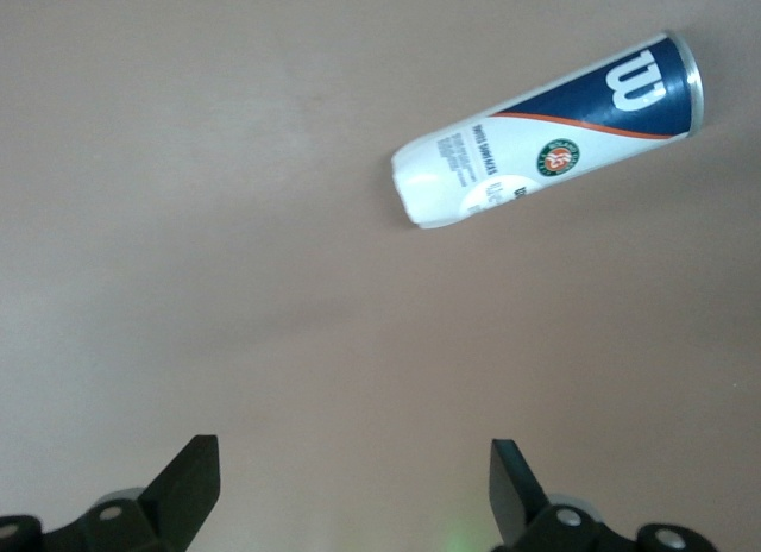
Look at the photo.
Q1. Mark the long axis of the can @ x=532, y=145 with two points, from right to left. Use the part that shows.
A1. x=700, y=76 and x=400, y=198

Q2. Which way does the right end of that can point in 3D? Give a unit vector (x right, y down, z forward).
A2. [0.89, -0.32, -0.32]

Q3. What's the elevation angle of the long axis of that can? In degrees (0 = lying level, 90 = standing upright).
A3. 1 degree

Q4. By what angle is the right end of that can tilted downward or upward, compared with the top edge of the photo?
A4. up by 22 degrees

